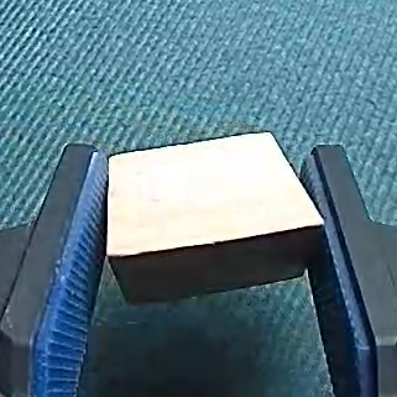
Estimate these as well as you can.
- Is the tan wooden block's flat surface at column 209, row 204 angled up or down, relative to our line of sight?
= Up.
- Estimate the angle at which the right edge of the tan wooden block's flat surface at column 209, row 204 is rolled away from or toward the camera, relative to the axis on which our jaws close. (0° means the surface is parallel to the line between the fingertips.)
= Toward the camera by 6°.
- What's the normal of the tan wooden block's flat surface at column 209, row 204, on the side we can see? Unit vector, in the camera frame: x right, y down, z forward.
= x=-0.10, y=-0.84, z=-0.53
